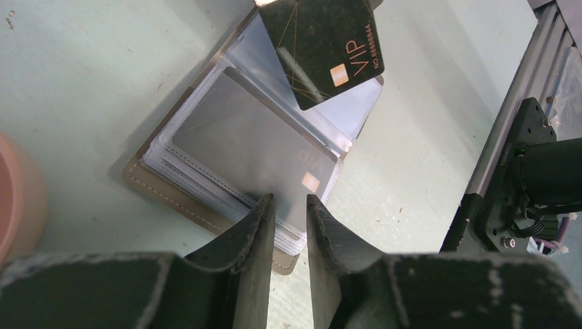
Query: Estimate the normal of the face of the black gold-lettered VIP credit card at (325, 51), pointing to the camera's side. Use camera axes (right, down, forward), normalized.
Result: (0.19, 0.47, -0.86)
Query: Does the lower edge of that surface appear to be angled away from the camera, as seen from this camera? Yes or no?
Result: yes
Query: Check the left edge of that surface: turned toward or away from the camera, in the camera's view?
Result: toward
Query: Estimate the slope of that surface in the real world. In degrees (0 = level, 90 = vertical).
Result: 39 deg
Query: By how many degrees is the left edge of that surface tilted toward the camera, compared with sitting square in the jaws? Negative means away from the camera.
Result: 11
